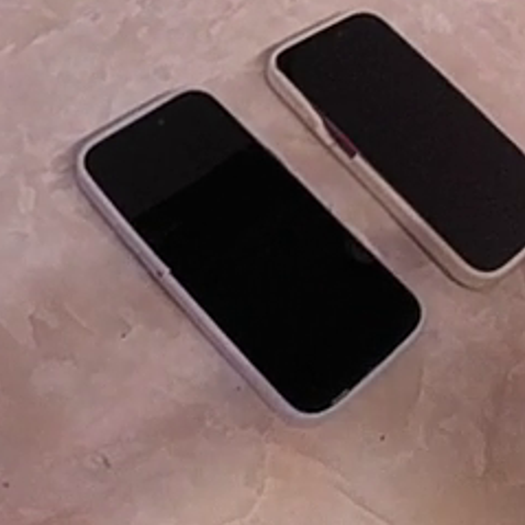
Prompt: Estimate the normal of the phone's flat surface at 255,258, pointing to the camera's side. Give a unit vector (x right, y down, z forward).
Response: (0.15, -0.45, -0.88)

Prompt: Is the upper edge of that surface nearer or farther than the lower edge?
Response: farther

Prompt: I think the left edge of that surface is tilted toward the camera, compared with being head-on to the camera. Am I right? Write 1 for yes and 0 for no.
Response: 1

